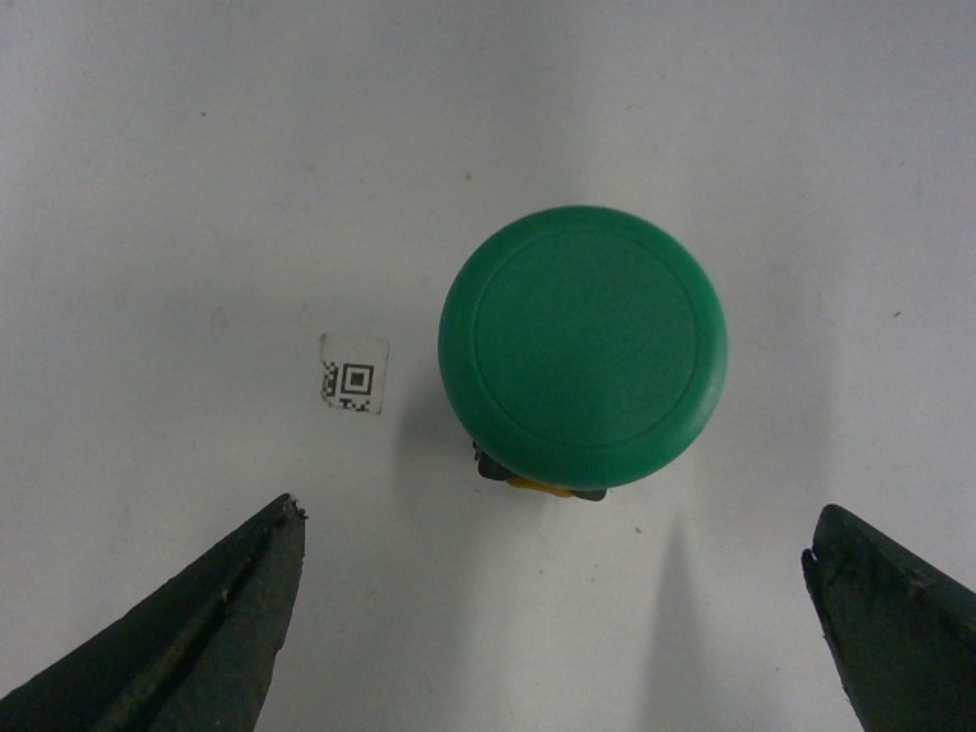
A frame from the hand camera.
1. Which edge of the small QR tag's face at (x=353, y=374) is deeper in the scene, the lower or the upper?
The upper edge
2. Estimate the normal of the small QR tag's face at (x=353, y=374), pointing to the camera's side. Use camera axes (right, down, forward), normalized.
[-0.04, -0.19, -0.98]
